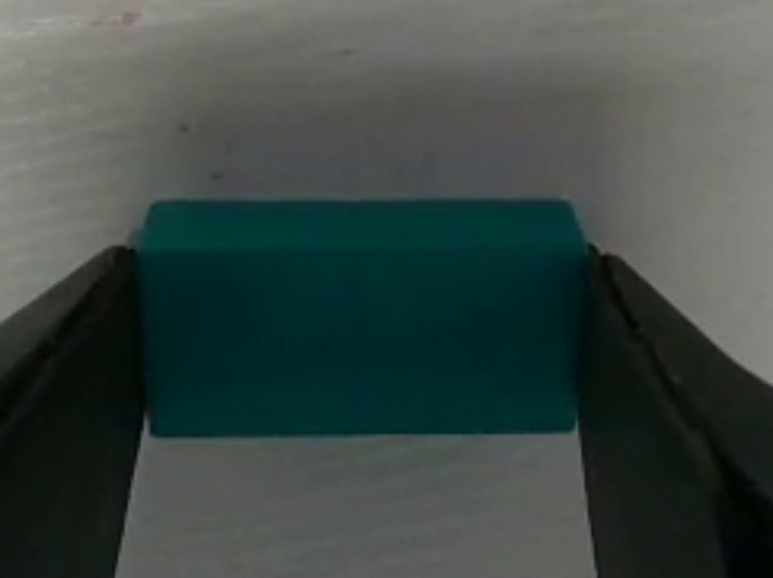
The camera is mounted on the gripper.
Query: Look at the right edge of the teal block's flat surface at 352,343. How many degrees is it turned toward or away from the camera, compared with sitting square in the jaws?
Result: 3 degrees away
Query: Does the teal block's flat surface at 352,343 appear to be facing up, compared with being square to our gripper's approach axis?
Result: yes
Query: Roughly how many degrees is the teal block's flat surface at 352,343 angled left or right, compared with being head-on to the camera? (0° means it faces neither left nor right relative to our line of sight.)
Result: 0 degrees
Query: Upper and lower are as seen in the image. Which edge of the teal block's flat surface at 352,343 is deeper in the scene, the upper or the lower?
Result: lower
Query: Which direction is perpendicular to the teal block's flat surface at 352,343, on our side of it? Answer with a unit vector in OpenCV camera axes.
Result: x=0.02, y=0.47, z=-0.88
